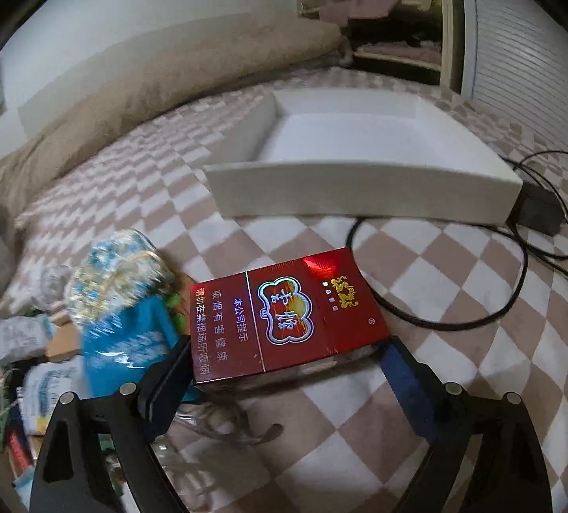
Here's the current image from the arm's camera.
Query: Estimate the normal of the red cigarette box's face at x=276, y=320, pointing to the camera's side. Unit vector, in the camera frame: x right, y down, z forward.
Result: x=-0.10, y=-0.67, z=-0.74
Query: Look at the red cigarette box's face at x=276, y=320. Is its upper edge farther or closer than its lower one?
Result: Farther.
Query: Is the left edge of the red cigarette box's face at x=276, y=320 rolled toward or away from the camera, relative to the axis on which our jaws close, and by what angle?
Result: 5° away.
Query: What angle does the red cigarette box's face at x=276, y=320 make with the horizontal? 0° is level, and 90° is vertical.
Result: 2°.
